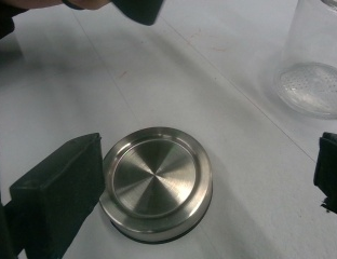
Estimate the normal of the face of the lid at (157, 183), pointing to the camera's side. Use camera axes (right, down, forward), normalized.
(-0.12, -0.58, -0.80)
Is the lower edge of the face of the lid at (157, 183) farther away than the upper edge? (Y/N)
N
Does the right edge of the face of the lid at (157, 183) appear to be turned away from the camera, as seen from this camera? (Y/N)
N
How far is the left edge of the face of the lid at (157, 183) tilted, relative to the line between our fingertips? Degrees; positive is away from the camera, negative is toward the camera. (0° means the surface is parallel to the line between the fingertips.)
4
